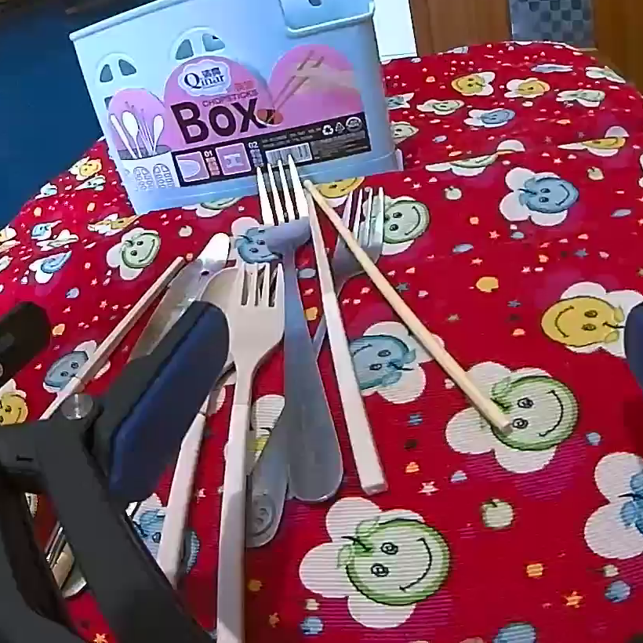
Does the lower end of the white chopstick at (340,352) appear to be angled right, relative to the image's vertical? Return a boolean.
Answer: True
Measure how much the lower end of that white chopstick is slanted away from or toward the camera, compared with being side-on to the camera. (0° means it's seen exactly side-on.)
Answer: 48° toward the camera
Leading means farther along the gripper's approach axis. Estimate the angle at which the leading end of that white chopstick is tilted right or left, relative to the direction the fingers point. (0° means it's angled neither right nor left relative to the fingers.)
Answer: 17° left
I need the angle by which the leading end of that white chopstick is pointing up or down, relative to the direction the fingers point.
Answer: 11° up
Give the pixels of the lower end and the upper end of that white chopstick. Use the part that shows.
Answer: (376,493) and (312,208)
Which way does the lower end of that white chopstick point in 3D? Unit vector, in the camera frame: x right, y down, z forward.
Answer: (0.11, 0.67, -0.73)
